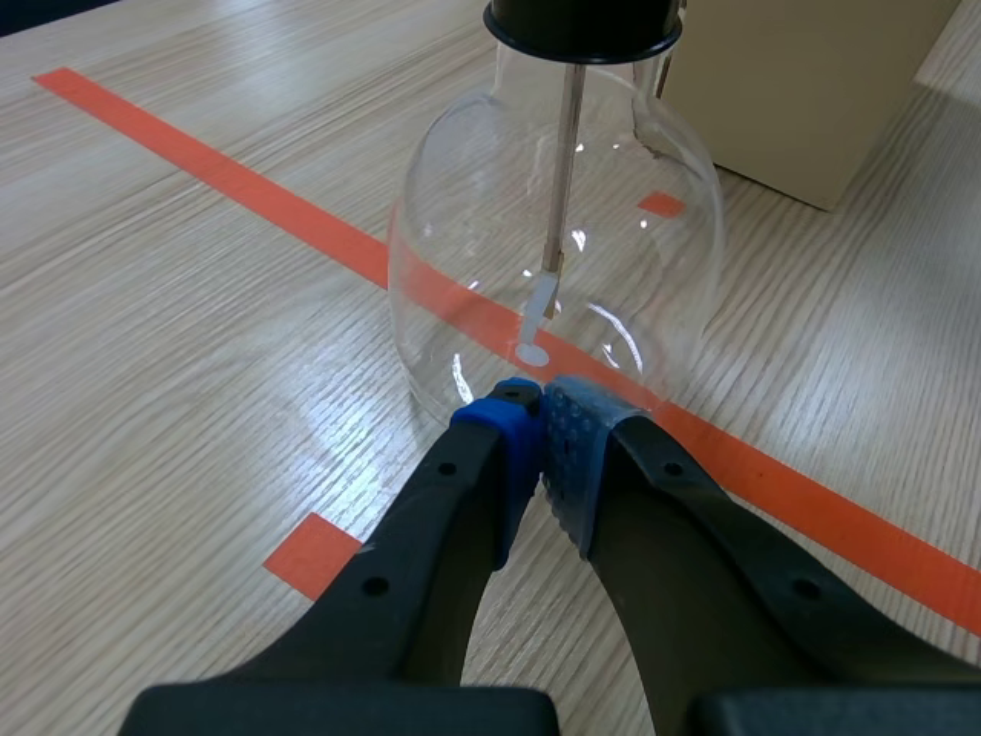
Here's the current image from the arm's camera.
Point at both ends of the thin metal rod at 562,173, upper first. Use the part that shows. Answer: 576,64 and 550,272
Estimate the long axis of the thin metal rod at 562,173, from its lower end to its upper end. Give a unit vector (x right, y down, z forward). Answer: x=0.06, y=-0.83, z=-0.56
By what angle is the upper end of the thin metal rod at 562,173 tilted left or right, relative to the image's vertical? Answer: 7° right
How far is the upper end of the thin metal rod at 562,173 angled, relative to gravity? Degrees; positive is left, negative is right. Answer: 1
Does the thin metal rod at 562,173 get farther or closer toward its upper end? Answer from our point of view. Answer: Closer
